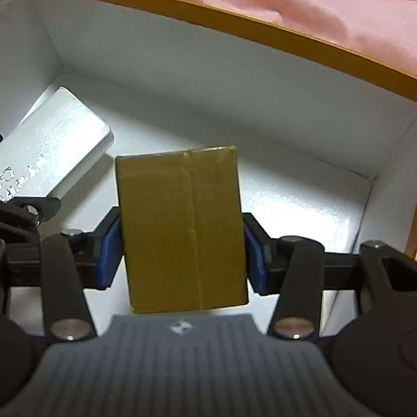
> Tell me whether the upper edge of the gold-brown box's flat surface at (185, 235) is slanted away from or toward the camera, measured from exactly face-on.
toward
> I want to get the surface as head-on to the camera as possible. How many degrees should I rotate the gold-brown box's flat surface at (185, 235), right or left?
turn it 1 degree left
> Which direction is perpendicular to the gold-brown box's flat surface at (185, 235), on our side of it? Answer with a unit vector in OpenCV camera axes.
x=0.08, y=0.12, z=-0.99
